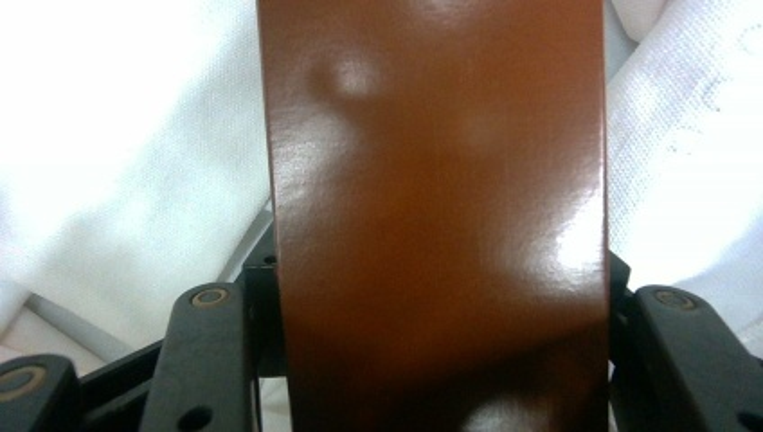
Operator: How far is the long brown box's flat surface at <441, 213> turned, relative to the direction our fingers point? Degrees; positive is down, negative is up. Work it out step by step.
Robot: Normal (right, down, forward): [0.00, 0.07, -1.00]
Fingers: [0.00, -0.32, 0.95]
Result: -14
